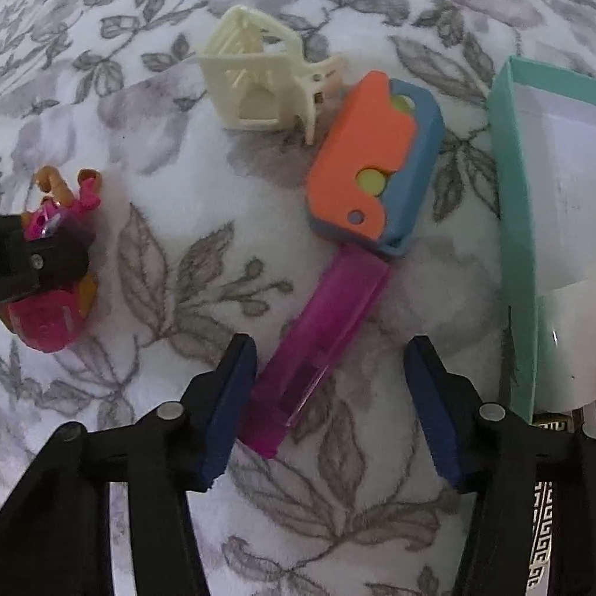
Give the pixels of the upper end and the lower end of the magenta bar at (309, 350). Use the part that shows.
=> (371, 253) and (245, 446)
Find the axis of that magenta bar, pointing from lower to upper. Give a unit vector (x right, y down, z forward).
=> (0.55, -0.83, 0.07)
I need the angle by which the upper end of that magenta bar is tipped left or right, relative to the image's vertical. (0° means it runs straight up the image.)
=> 33 deg right
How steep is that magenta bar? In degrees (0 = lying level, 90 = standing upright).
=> 1 deg
